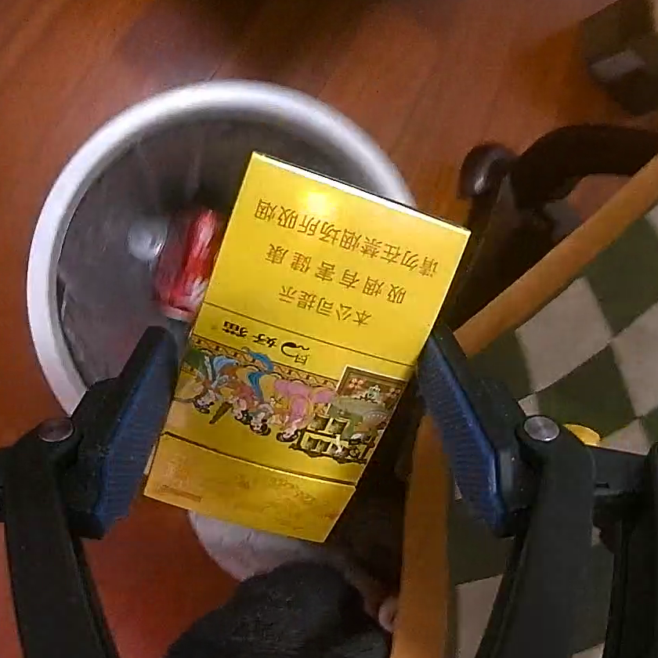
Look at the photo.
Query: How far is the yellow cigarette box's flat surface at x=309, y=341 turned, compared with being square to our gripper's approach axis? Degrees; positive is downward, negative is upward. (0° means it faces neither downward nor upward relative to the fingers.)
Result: -15
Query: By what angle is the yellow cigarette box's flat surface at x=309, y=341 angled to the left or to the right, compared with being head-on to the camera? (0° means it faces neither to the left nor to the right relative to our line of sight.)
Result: 2 degrees right.
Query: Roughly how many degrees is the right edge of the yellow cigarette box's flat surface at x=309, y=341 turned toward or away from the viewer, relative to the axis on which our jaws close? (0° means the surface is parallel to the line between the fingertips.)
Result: 0 degrees.
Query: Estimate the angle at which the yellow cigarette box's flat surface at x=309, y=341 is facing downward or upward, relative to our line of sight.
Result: 16 degrees down.
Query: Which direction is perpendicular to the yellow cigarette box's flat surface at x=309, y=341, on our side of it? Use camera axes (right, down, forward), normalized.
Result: [0.08, 0.25, -0.96]
